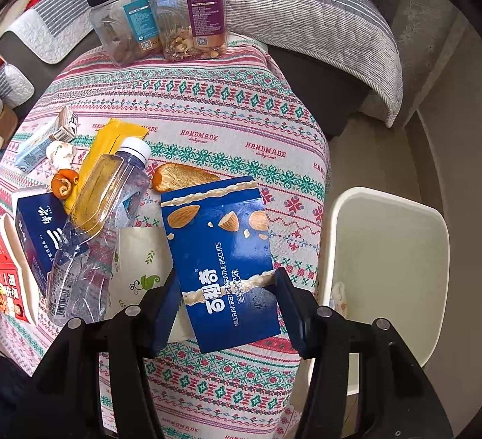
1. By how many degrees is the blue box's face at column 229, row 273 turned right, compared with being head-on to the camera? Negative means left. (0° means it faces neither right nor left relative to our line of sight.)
6
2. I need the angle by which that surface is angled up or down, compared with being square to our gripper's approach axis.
up by 11 degrees
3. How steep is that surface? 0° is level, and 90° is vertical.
18 degrees
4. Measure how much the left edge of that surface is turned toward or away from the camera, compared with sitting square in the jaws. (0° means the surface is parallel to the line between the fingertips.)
toward by 6 degrees
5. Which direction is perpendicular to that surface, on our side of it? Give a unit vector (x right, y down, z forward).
x=0.16, y=0.07, z=-0.98
